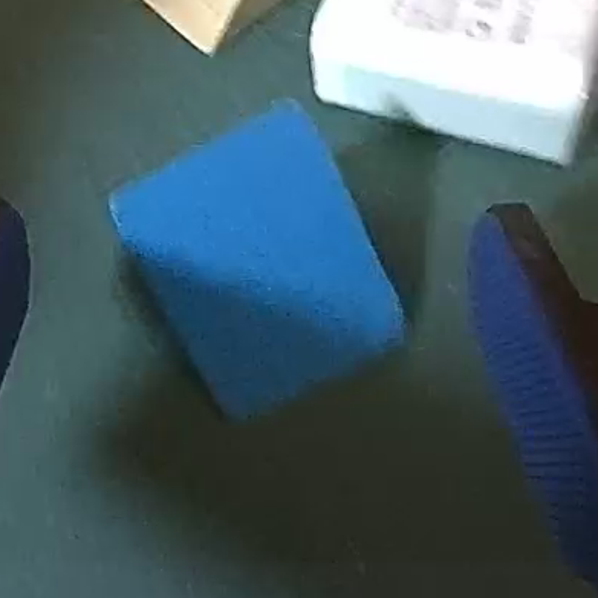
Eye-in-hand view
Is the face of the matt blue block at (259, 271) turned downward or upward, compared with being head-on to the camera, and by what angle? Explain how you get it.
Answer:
Normal (right, down, forward): x=0.25, y=0.32, z=-0.92
Result: down by 17°
